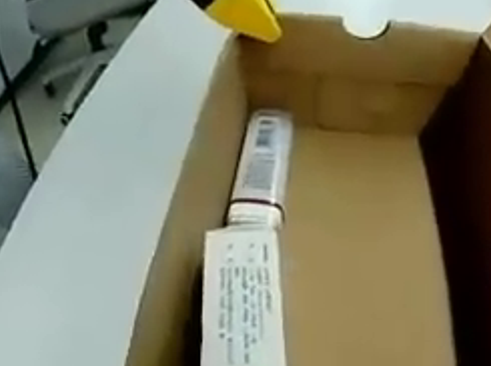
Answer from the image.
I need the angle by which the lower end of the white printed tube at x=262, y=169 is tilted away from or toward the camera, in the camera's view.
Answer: 44° toward
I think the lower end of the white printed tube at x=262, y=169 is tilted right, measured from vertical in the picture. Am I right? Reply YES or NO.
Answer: NO
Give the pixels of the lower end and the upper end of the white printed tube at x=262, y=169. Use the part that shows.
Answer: x=250, y=229 and x=275, y=110
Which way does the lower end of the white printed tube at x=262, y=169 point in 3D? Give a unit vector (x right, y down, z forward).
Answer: x=-0.18, y=0.74, z=-0.65
